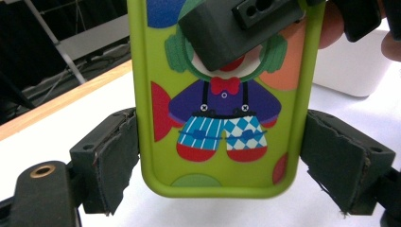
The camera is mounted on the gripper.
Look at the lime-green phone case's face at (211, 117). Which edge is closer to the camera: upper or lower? Upper
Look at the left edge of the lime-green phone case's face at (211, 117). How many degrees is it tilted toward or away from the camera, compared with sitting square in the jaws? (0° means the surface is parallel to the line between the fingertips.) 1° away
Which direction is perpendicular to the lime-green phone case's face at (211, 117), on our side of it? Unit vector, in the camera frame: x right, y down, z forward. x=-0.02, y=0.27, z=-0.96
